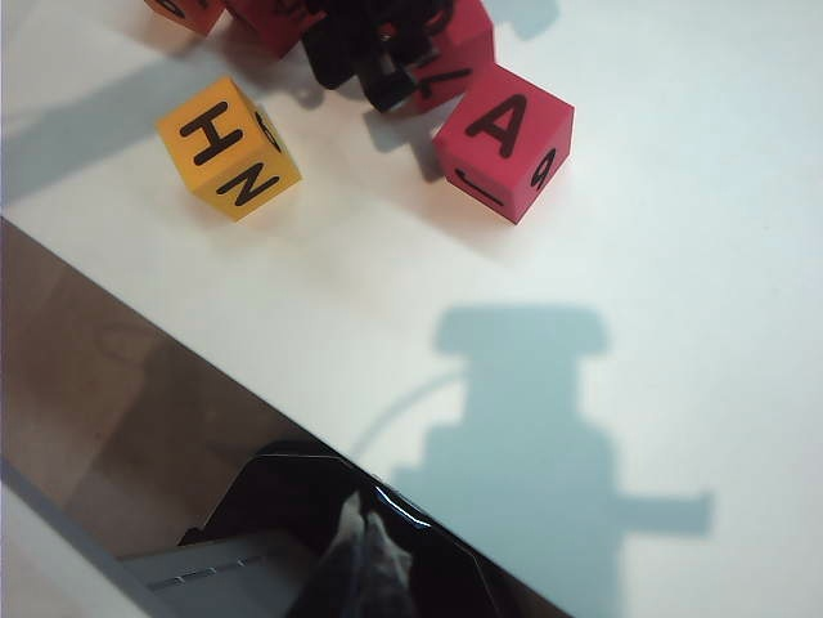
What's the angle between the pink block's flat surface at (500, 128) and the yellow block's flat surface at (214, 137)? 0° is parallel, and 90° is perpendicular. 1 degree
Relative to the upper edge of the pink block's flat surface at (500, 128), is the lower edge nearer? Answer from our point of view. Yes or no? yes
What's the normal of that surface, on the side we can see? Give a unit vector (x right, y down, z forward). [-0.21, -0.17, -0.96]
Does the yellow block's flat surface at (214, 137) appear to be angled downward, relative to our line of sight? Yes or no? no
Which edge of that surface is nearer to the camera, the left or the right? right
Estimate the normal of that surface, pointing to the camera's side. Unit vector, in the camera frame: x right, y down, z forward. [-0.21, -0.16, -0.96]
